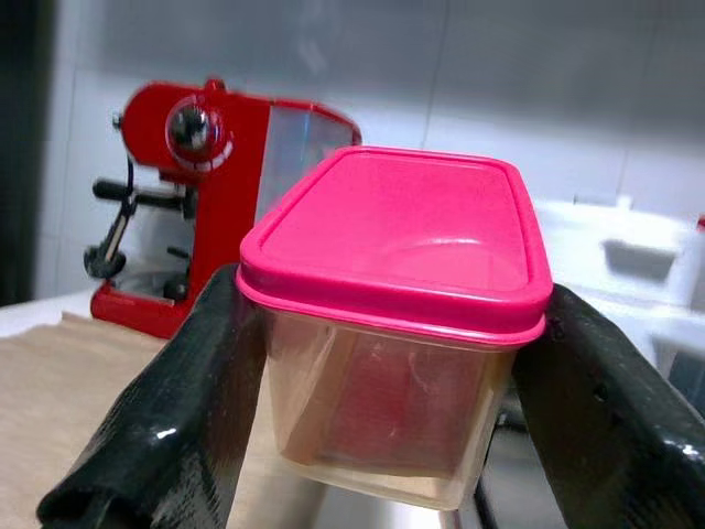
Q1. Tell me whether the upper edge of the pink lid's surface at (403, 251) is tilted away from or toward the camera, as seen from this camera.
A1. away

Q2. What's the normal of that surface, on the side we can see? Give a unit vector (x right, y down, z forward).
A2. [0.03, -0.88, -0.47]

